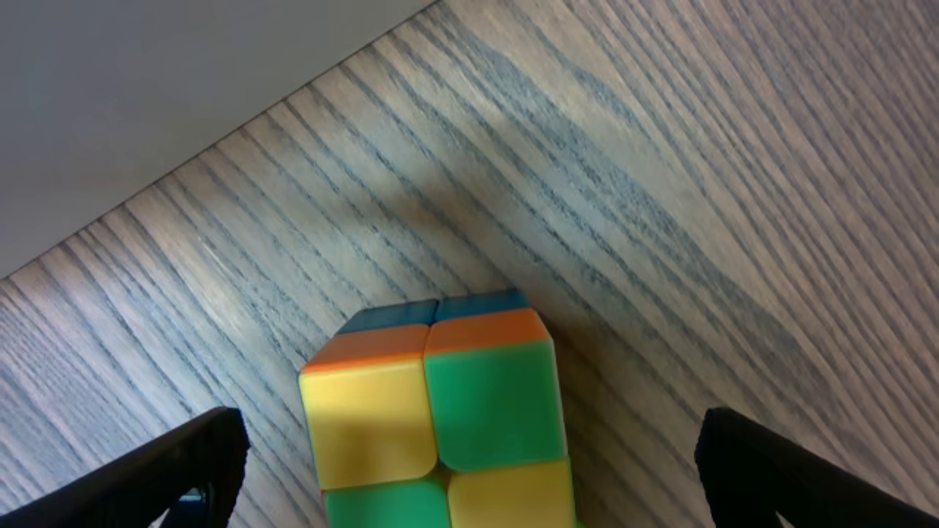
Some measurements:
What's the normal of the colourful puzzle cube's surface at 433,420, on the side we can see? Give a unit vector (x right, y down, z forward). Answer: [-0.01, 0.14, -0.99]
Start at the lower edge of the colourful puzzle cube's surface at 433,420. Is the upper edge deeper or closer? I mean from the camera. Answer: closer
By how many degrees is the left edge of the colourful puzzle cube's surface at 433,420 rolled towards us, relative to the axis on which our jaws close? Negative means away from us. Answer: -1
